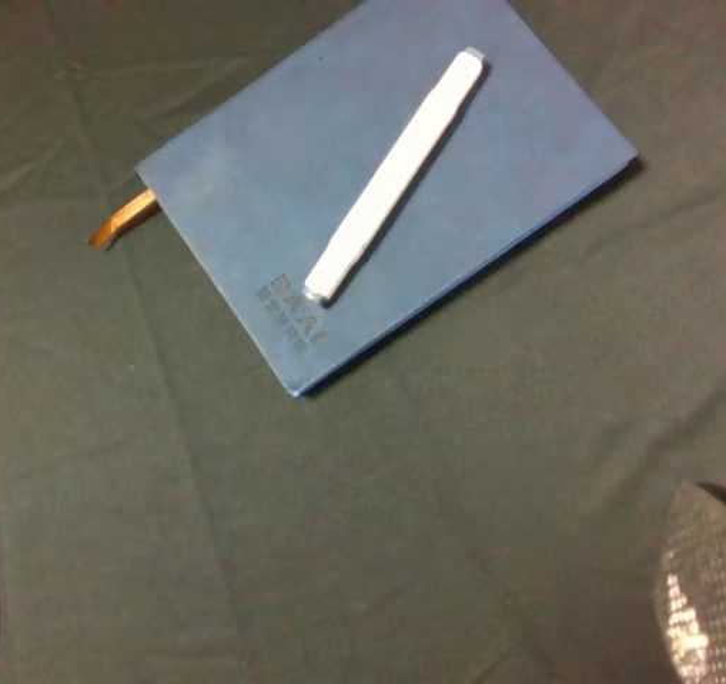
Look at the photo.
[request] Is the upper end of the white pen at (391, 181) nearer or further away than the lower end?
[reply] further away
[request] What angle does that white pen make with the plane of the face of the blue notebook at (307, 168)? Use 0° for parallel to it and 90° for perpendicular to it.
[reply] 0°
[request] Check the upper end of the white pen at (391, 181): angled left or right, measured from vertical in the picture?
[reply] right
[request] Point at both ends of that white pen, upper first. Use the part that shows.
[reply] (478, 51) and (312, 300)
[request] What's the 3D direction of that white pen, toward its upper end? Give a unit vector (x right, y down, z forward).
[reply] x=0.54, y=-0.83, z=0.13
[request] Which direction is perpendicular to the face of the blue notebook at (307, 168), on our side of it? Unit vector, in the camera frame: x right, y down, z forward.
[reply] x=-0.06, y=-0.19, z=-0.98
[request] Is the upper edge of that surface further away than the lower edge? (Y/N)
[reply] Y
